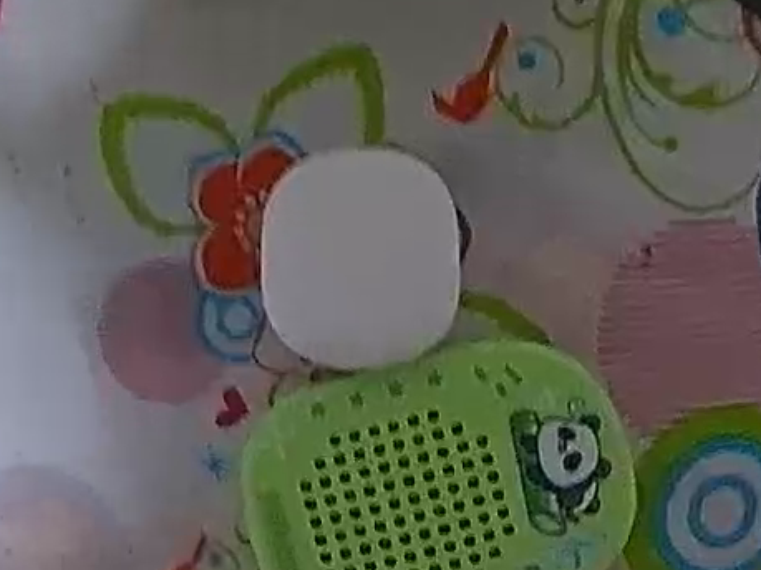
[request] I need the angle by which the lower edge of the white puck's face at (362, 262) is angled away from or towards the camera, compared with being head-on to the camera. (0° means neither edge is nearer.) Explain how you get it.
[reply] Normal (right, down, forward): [0.03, -0.05, -1.00]
Result: 4 degrees towards the camera
